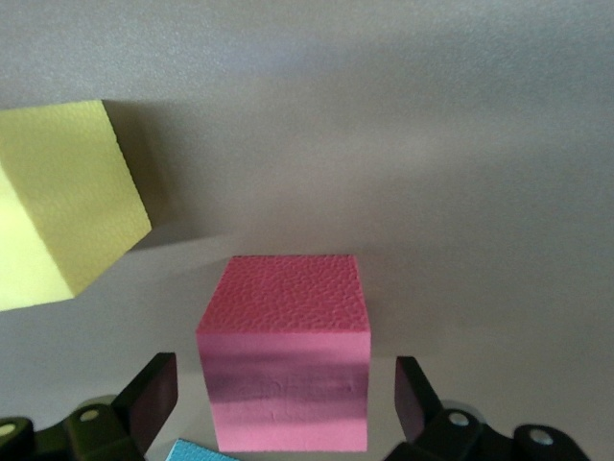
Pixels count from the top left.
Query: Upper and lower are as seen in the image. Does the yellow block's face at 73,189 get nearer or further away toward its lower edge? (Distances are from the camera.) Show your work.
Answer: Normal (right, down, forward): (0.97, -0.18, -0.14)
Result: nearer
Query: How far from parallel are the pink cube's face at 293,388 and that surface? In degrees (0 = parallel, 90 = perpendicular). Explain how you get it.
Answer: Normal (right, down, forward): (-0.04, 0.37, -0.93)
Other normal: (0.97, -0.18, -0.14)
Result: 89 degrees
